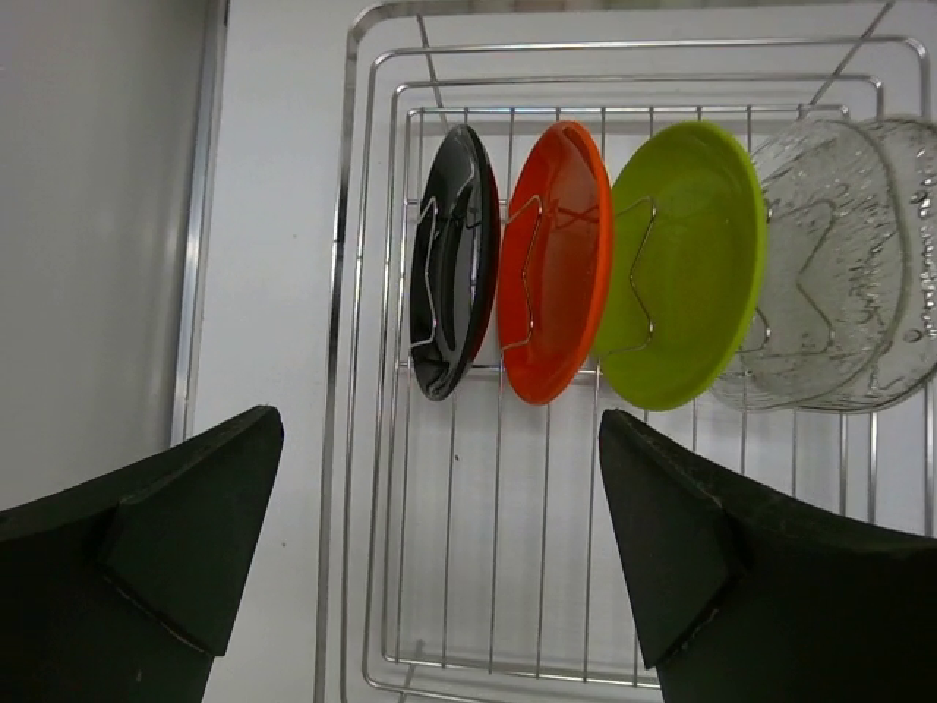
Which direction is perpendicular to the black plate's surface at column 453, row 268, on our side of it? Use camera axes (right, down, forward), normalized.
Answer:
(-0.91, -0.04, -0.40)
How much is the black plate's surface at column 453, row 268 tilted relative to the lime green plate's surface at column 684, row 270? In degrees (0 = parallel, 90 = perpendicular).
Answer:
6 degrees.
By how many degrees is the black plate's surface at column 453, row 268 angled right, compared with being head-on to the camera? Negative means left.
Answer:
-68
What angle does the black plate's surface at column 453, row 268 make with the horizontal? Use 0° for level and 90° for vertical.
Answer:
60 degrees.
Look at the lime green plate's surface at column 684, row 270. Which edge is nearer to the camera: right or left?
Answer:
Right.
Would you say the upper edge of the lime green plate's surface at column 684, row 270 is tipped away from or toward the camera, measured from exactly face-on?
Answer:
Away.
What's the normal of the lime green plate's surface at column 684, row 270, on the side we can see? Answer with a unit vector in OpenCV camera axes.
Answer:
(-0.95, -0.09, -0.31)
